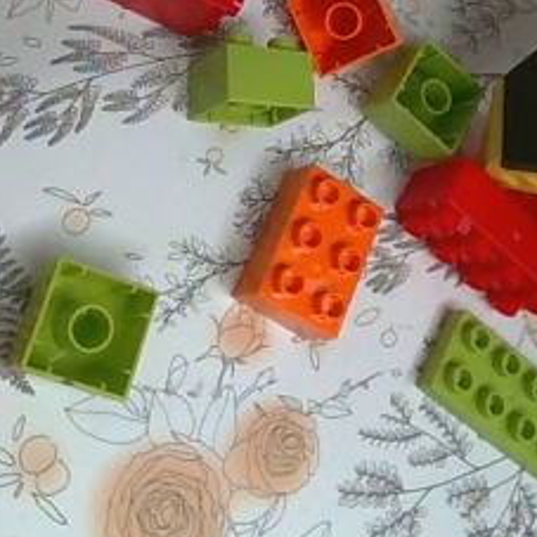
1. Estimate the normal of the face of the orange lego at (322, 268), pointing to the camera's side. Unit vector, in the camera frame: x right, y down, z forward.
x=0.44, y=-0.07, z=-0.90
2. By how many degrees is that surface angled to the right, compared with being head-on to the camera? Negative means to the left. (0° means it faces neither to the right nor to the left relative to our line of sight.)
29
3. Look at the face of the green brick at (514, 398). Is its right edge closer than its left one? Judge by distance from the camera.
no
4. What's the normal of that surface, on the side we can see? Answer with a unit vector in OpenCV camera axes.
x=0.43, y=-0.06, z=-0.90
